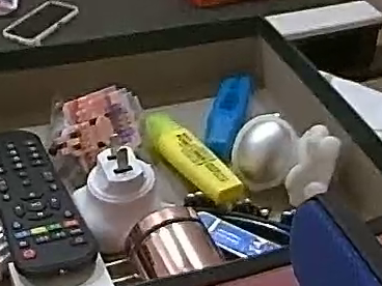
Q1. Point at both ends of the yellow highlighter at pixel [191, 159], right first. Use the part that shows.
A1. [238, 200] and [144, 118]

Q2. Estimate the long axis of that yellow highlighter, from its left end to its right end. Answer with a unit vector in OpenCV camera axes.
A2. [0.54, 0.45, -0.71]

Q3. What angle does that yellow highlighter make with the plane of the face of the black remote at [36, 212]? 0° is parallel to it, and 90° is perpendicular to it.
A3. 1 deg

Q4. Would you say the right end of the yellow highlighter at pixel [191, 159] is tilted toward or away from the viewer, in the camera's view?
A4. toward

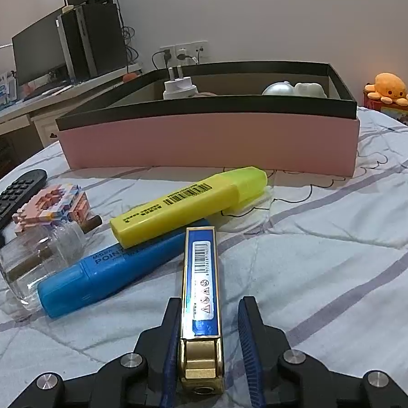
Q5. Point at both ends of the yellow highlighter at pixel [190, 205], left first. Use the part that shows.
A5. [114, 237] and [266, 175]

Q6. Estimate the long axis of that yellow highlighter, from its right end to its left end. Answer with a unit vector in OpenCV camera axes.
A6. [-0.84, 0.34, -0.43]

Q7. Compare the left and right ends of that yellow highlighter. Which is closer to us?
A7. left

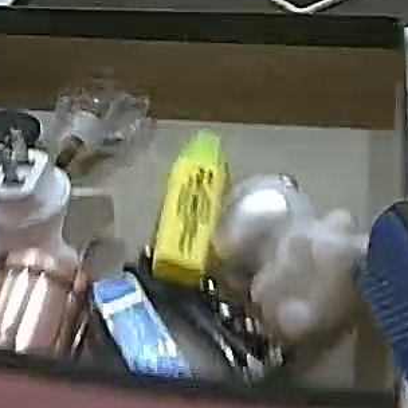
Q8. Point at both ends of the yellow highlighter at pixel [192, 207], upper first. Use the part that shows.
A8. [209, 131] and [173, 282]

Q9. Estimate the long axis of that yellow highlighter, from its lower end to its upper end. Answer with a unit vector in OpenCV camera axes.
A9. [0.12, -0.59, 0.80]

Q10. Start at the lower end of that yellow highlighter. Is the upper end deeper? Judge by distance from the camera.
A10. yes

